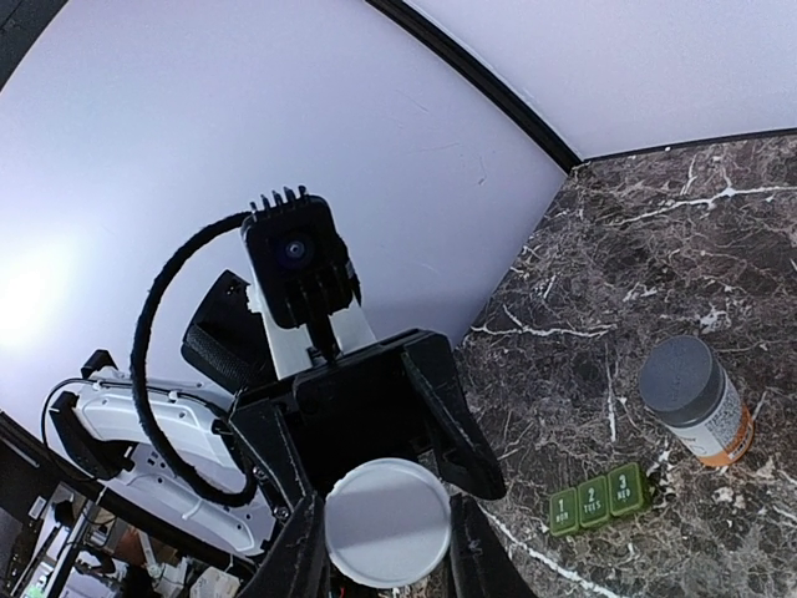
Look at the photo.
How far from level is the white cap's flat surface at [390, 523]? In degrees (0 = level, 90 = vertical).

60°

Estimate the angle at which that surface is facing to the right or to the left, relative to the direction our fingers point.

left by 3°

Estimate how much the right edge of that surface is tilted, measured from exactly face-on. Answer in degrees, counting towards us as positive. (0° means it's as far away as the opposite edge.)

2

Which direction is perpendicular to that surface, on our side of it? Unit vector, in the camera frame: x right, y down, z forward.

x=-0.01, y=-0.34, z=-0.94

